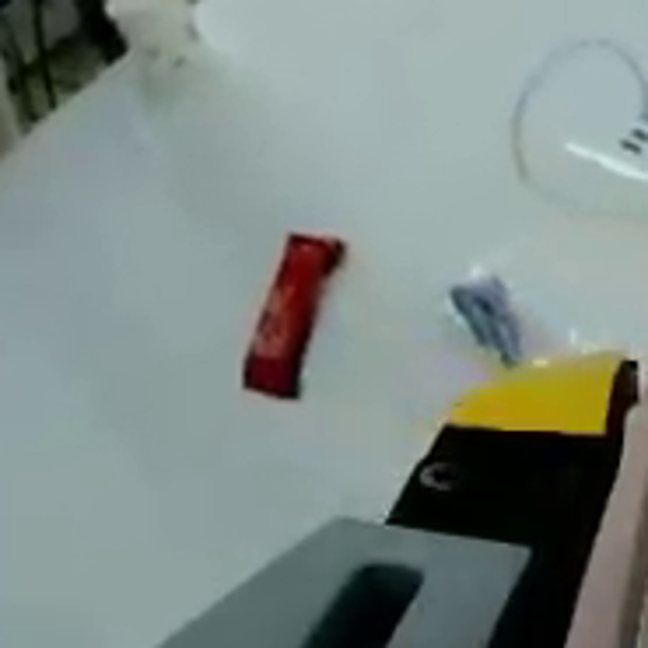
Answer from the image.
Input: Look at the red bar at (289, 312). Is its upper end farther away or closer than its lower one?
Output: farther away
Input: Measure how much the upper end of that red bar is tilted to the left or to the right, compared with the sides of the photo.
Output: 18° right
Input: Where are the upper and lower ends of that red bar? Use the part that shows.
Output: (318, 229) and (264, 396)
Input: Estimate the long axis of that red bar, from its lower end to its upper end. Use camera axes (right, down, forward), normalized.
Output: x=0.30, y=-0.86, z=0.42
